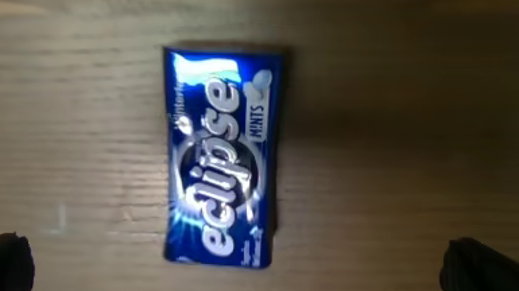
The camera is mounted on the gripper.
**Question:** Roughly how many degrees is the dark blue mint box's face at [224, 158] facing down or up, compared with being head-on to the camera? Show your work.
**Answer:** Normal (right, down, forward): x=0.00, y=0.30, z=-0.95
Result: 19° down

